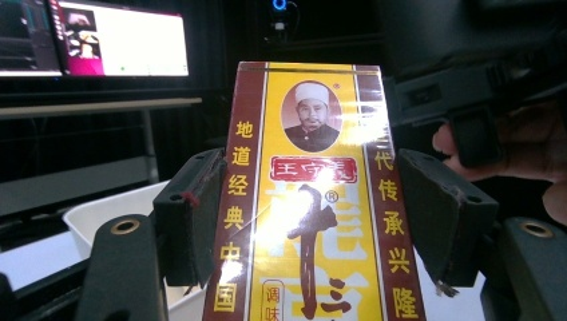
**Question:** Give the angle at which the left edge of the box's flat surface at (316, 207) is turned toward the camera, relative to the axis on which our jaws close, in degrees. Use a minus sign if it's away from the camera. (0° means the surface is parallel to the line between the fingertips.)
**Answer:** 1

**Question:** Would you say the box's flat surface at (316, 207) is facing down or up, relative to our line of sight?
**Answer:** Up

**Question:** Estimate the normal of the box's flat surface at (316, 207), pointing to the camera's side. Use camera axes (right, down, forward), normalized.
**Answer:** (0.02, -0.50, -0.87)

